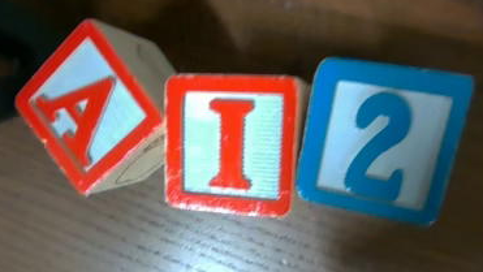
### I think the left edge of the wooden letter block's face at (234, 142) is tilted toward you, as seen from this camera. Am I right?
No

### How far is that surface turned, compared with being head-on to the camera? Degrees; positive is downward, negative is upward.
3

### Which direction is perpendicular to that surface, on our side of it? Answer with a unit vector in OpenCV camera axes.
(-0.26, 0.04, -0.97)

